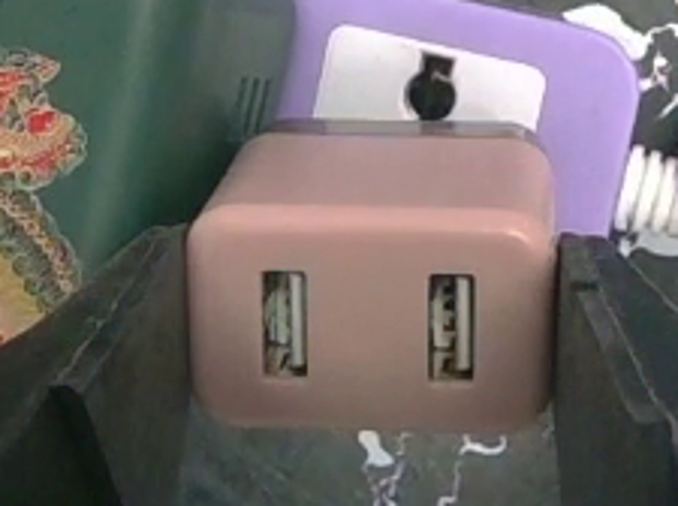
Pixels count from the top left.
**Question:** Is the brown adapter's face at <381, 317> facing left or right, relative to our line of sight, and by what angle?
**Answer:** left by 4°

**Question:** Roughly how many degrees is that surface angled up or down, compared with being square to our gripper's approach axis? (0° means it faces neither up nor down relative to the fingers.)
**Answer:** up by 44°

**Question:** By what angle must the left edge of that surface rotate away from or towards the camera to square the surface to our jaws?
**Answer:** turn it towards the camera by 2°

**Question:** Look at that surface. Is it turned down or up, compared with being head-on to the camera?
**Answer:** down

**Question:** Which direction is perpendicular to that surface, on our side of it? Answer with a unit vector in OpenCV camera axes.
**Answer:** (-0.10, 0.21, -0.97)

